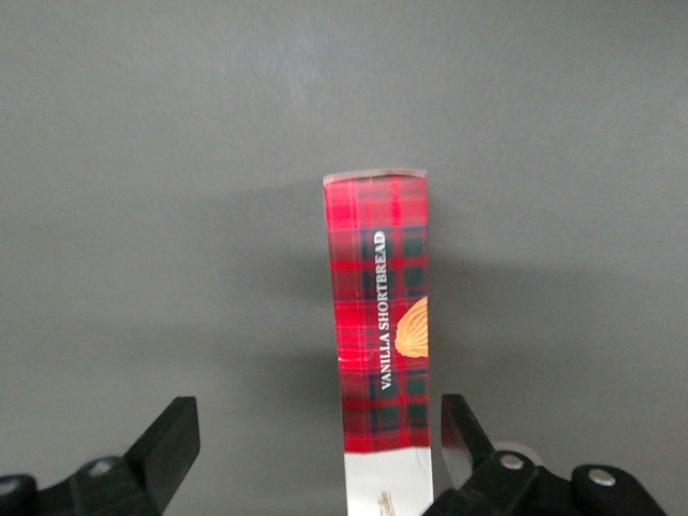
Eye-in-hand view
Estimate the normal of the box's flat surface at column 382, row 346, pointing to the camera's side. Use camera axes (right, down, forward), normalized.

[0.01, 0.19, -0.98]

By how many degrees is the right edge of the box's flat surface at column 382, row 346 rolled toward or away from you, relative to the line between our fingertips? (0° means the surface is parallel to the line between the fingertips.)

Away from me by 1°

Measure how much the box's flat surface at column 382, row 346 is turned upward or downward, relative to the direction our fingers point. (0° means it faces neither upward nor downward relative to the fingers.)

Downward by 2°

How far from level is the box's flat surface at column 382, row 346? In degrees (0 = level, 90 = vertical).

2°

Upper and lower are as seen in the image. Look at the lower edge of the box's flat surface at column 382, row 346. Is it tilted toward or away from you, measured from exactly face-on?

Away from me

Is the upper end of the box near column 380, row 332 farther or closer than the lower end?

Closer

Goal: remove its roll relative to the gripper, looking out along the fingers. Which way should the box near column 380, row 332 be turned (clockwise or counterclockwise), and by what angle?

Turn it clockwise by 2°

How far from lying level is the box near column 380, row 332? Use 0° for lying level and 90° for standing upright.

0°

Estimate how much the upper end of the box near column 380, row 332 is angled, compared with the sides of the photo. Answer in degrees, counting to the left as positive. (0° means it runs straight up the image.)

2

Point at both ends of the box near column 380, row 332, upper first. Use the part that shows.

column 375, row 170 and column 386, row 515

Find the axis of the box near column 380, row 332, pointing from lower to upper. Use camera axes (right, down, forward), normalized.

[-0.05, -0.98, -0.19]

